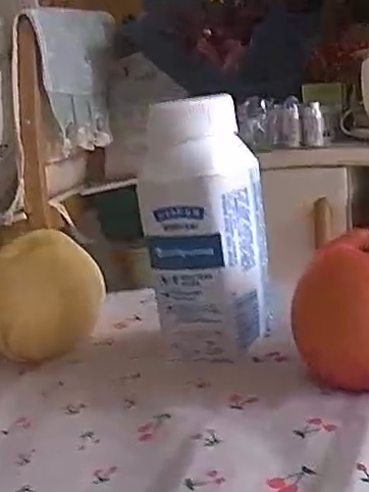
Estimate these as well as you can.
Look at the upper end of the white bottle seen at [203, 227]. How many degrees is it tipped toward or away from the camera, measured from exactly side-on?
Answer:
Toward by 8°
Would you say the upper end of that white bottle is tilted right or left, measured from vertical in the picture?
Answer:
Left
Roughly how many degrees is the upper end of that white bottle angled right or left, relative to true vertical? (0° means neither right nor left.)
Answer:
Right by 1°
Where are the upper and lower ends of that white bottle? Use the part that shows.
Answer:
[186, 98] and [223, 360]
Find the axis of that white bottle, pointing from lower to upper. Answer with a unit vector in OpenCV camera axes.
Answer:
x=-0.17, y=-0.97, z=-0.15
